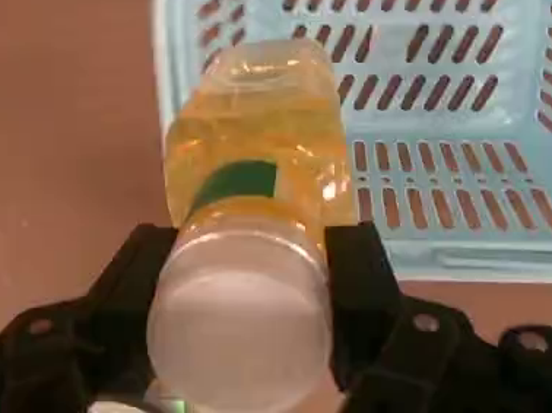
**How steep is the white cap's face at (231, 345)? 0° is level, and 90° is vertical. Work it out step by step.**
Normal (right, down, forward): x=-0.03, y=0.42, z=-0.91
Up: x=-0.08, y=0.51, z=-0.85
Result: 7 deg

